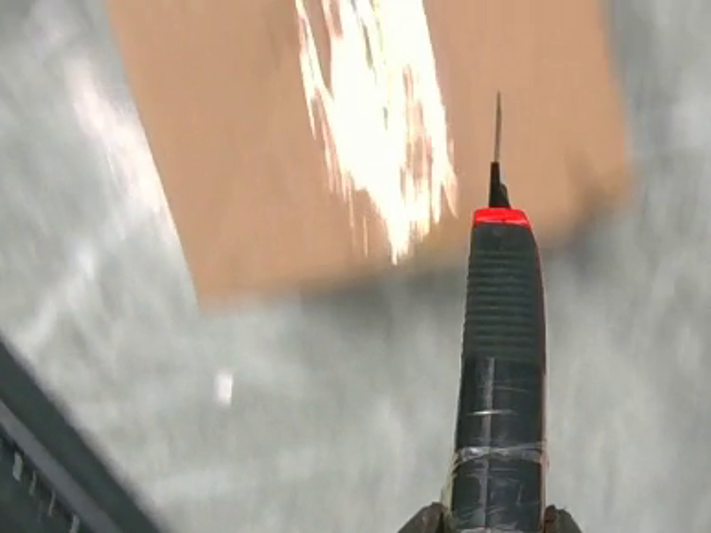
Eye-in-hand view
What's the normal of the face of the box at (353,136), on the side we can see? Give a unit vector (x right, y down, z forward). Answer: (-0.14, -0.01, -0.99)
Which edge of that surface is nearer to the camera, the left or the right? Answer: the right edge
